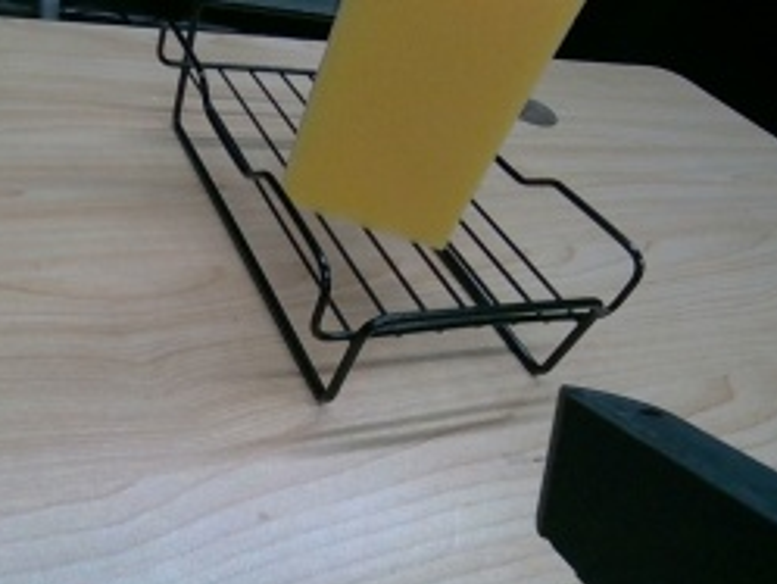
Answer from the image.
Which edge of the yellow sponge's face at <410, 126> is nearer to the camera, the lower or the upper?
the upper edge
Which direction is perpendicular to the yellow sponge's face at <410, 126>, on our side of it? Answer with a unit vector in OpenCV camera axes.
x=0.06, y=0.59, z=-0.81
